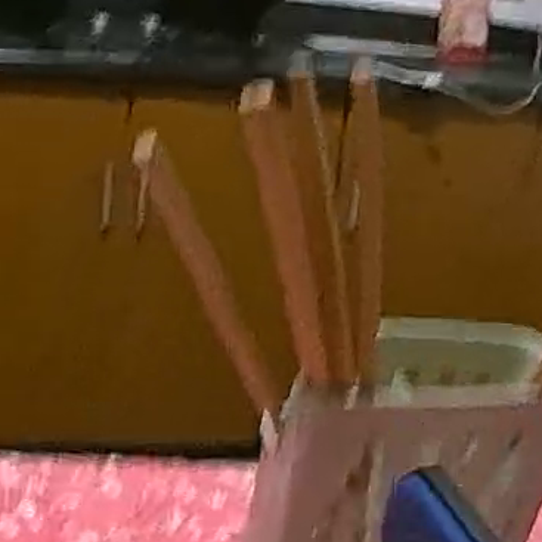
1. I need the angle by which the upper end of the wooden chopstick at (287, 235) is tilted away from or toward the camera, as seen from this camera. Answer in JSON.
{"direction": "toward", "degrees": 38}
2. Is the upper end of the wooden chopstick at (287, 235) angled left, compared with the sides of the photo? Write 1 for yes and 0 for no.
1
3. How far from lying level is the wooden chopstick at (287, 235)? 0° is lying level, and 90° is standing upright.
62°
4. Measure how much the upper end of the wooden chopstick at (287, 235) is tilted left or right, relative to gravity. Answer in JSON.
{"direction": "left", "degrees": 17}
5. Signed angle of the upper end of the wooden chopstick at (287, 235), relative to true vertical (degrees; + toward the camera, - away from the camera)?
23
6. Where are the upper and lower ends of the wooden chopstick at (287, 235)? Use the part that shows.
(253, 82) and (316, 388)
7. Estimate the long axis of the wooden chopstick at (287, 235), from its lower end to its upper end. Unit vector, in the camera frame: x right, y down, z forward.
x=-0.17, y=-0.76, z=-0.63
